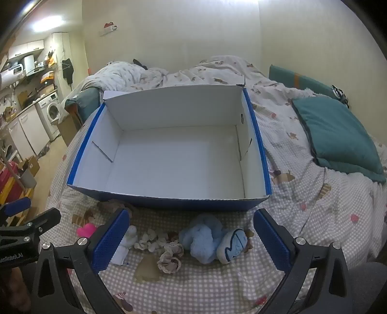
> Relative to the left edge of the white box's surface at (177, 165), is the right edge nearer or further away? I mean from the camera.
nearer
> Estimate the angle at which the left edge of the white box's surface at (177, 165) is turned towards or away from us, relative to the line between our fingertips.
away by 6 deg
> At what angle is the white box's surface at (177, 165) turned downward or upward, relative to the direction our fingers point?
up by 42 deg
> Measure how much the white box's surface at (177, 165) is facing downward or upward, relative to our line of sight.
up by 29 deg
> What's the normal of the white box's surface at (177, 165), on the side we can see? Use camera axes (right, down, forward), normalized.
(-0.09, -0.52, -0.85)
